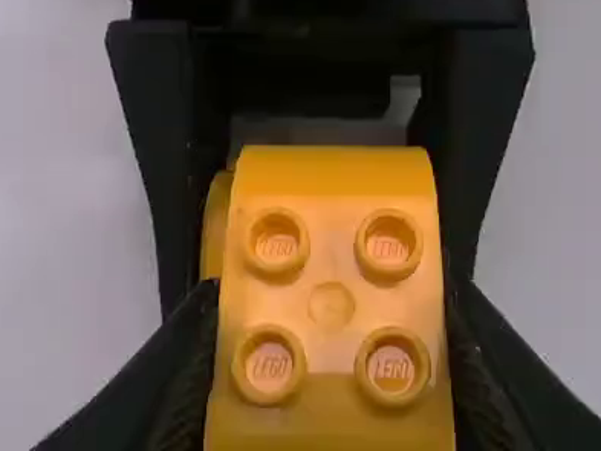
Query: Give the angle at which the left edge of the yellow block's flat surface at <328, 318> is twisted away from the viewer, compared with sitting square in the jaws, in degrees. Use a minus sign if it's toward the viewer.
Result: -1
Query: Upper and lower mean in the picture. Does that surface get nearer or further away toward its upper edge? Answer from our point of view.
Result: Further away
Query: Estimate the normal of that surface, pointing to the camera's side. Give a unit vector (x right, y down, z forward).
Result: (-0.03, -0.29, -0.96)
